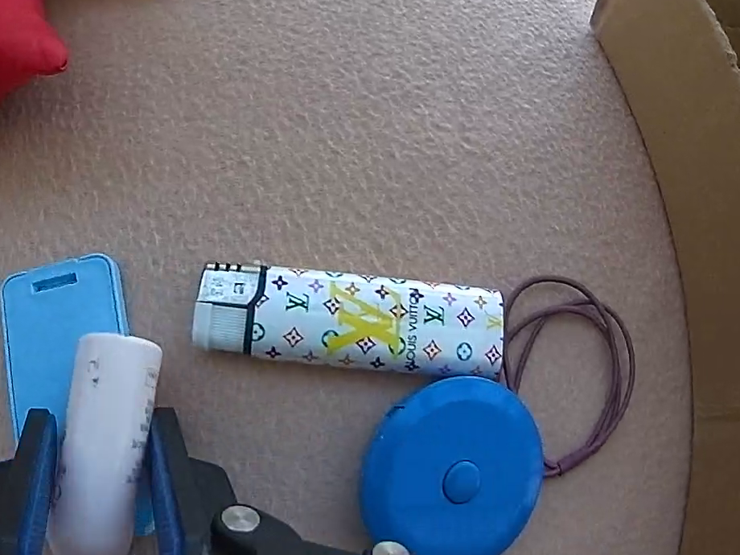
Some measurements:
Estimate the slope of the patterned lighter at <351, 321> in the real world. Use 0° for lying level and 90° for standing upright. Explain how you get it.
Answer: Ends: right <504, 336>; left <194, 306>
Axis, left to right (right, down, forward): (0.98, 0.08, 0.16)
Up: (0.18, -0.24, -0.95)
Result: 0 degrees
